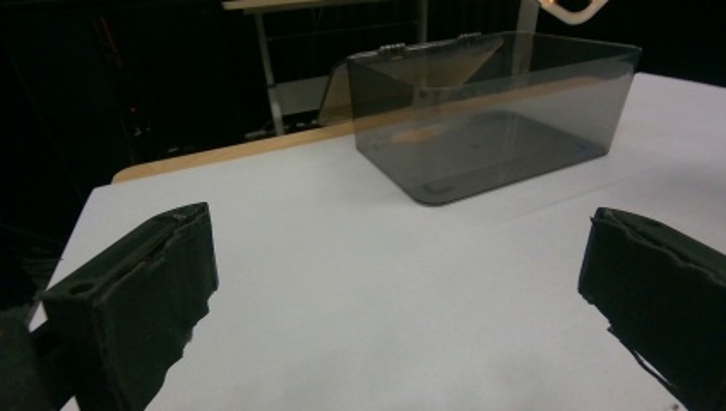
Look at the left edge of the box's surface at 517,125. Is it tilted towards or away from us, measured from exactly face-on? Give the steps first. Normal (right, down, forward): (0.38, 0.49, -0.78)
Result: towards
